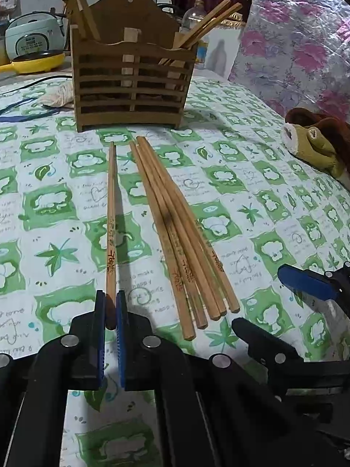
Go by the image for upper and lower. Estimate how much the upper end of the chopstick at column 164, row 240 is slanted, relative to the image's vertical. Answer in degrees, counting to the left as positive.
16
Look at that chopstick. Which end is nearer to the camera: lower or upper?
lower
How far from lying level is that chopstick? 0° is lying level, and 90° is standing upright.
0°
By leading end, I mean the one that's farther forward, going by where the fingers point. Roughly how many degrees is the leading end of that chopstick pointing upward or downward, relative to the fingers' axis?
43° up
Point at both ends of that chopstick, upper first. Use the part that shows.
column 131, row 141 and column 190, row 340
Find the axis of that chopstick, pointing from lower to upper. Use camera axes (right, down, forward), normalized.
[-0.27, -0.82, 0.50]
